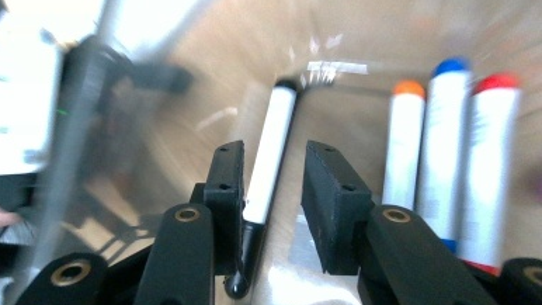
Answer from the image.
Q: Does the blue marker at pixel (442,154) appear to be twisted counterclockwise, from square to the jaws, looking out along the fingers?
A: no
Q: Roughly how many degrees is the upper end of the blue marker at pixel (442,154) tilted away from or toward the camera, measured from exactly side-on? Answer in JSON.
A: {"direction": "away", "degrees": 10}
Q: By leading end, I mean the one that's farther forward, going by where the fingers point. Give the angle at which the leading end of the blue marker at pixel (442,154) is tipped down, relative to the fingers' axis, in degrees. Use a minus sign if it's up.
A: -66
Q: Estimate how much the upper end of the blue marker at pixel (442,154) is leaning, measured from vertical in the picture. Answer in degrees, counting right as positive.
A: 4
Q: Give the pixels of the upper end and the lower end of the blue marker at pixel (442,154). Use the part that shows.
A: (449,58) and (434,248)
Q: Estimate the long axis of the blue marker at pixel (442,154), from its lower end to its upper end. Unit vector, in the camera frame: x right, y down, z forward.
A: [0.13, -0.98, 0.12]
